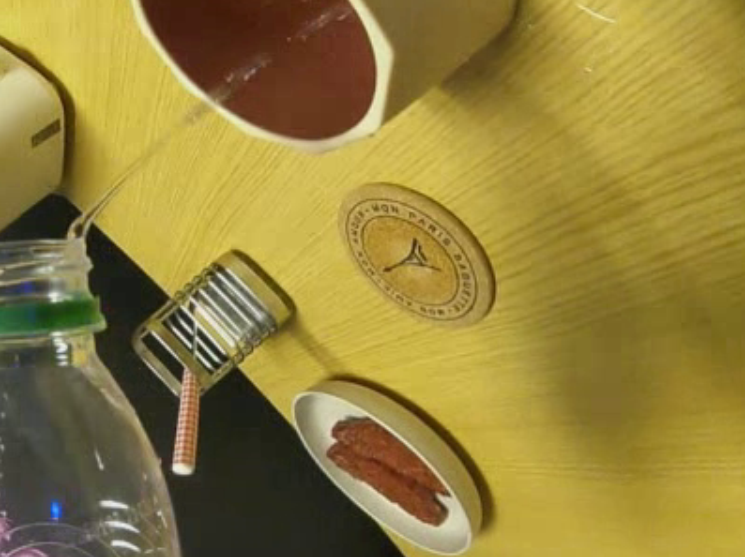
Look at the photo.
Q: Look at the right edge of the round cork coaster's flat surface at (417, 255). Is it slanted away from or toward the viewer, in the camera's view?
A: Toward the viewer.
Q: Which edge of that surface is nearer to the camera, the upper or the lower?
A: The upper edge.
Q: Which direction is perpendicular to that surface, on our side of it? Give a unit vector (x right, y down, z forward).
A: (-0.62, 0.57, -0.54)
